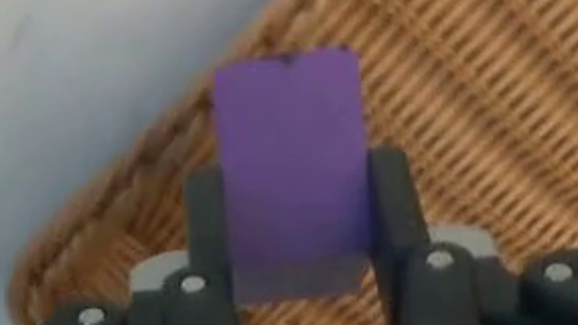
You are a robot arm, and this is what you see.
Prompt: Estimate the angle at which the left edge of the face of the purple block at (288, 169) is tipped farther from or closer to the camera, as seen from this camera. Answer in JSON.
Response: {"direction": "closer", "degrees": 1}

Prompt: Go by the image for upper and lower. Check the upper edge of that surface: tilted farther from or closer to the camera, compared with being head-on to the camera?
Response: Farther.

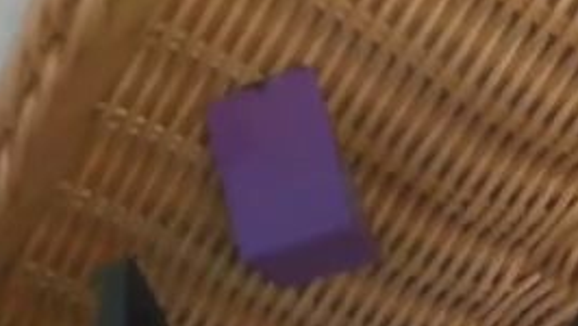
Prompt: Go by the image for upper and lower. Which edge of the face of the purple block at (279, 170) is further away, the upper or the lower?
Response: The upper edge.

